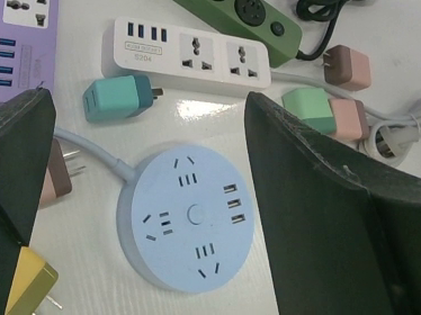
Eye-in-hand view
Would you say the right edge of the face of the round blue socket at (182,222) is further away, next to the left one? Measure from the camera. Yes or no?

yes

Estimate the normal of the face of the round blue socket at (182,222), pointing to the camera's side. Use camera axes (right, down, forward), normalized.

(0.50, -0.16, -0.85)

